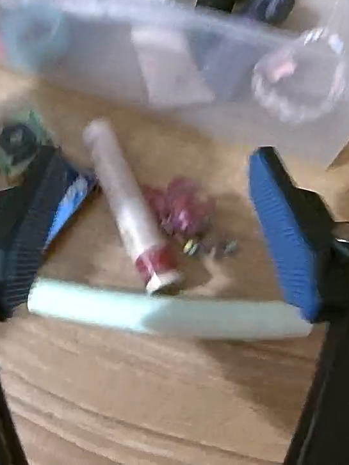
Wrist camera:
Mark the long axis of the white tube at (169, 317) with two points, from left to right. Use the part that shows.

(29, 292) and (312, 319)

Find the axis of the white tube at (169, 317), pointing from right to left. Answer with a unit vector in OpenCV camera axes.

[-0.99, -0.10, 0.00]

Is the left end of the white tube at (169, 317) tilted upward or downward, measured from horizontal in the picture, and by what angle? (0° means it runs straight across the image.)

Up by 5 deg

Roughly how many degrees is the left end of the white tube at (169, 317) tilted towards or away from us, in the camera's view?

Towards by 1 deg

